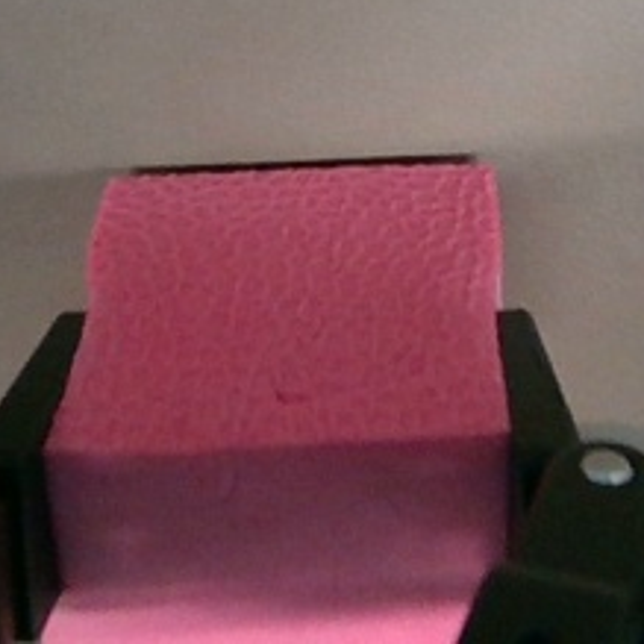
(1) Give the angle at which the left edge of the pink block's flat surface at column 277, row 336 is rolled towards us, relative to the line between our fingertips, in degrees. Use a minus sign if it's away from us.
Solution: 1
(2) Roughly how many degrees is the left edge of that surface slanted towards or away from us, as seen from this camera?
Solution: away by 4 deg
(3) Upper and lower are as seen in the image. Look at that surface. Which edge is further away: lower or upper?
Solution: upper
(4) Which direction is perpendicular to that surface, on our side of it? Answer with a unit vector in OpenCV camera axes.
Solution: [-0.02, -0.80, -0.61]
